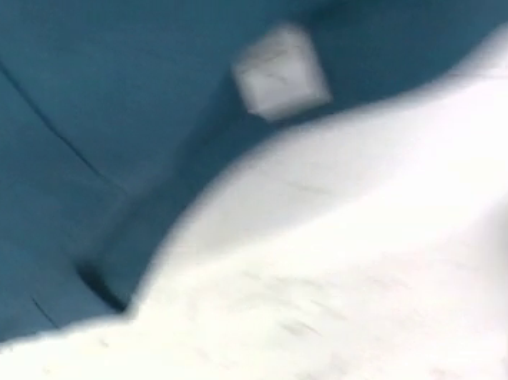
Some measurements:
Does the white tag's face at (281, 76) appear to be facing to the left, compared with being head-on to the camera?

No.

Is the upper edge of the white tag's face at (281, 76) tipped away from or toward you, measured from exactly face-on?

Toward.

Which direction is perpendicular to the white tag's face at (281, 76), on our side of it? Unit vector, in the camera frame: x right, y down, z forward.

x=0.37, y=0.57, z=-0.74

